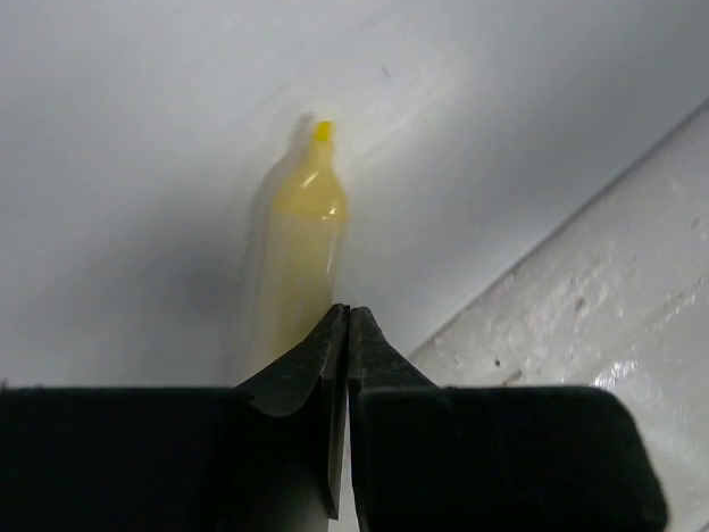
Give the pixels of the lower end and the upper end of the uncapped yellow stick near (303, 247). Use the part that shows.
(279, 372) and (327, 121)
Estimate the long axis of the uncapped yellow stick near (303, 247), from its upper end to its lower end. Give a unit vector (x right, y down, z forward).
x=-0.22, y=0.92, z=0.32
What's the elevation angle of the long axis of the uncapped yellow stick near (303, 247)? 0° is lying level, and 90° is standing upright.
1°
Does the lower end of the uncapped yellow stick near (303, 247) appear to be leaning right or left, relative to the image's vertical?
Left
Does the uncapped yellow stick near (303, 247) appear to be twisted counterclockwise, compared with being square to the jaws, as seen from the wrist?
No
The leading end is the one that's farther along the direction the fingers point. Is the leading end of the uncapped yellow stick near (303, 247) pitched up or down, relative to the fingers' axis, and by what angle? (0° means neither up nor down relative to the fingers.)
58° up
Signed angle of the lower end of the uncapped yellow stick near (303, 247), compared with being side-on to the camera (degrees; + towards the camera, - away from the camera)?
-19
